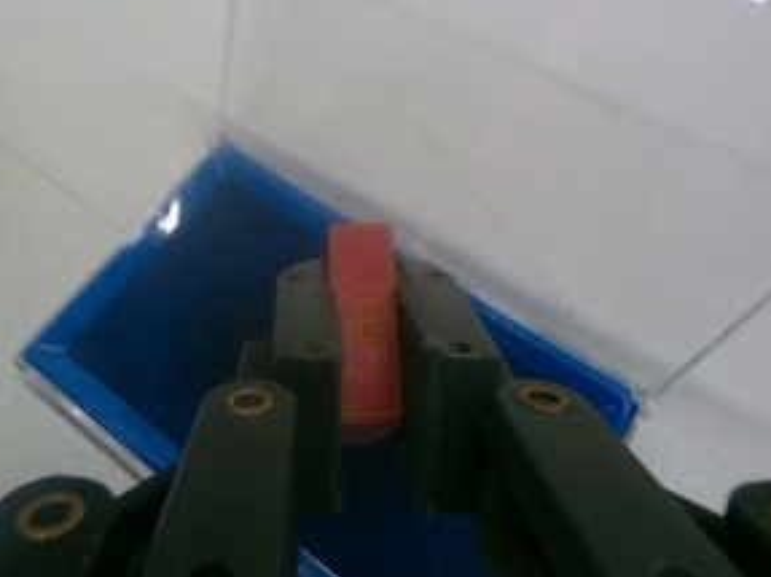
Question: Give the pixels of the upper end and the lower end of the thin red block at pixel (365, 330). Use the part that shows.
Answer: (355, 222) and (376, 443)

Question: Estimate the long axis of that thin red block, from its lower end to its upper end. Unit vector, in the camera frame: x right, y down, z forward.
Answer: x=-0.10, y=-0.92, z=0.38

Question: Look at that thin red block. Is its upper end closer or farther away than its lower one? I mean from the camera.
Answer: farther away

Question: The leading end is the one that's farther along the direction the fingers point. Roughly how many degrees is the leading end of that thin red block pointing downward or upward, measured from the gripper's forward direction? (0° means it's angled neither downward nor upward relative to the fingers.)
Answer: 48 degrees upward

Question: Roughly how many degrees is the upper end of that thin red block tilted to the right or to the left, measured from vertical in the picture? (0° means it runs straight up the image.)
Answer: 5 degrees to the left

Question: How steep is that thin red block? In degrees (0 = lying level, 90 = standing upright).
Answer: 0 degrees

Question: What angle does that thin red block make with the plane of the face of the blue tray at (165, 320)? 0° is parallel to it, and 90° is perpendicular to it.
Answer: 0 degrees

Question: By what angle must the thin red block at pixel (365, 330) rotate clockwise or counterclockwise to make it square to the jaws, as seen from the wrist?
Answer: turn it 4 degrees clockwise

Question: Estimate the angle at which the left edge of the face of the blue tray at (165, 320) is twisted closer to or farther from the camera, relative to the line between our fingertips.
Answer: 1 degree farther from the camera

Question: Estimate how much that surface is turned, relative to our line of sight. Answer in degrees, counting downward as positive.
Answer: -21

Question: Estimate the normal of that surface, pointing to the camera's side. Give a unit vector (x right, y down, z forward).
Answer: x=0.11, y=-0.39, z=-0.91

